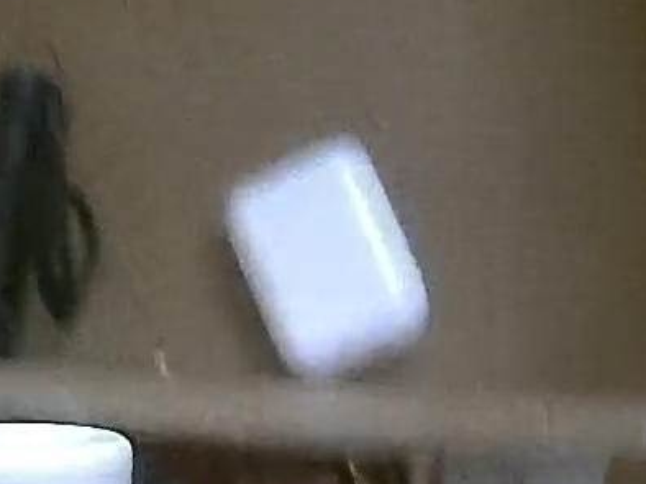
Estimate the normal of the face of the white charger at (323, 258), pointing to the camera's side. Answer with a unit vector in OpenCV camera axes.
x=-0.18, y=-0.19, z=-0.96

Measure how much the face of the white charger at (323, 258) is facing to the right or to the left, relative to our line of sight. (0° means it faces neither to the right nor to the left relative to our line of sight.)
11° to the left

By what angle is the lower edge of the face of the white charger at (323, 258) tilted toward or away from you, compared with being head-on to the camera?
10° toward me

